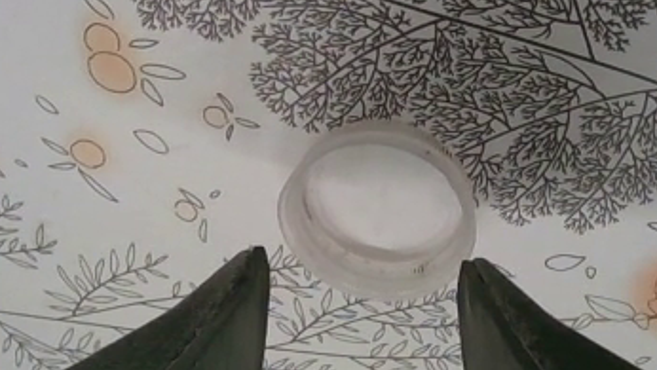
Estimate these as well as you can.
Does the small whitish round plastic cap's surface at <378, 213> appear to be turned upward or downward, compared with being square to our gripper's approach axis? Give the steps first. Normal (right, down, forward): [-0.23, 0.51, -0.83]
Fingers: [0.04, -0.77, 0.63]
Result: Up
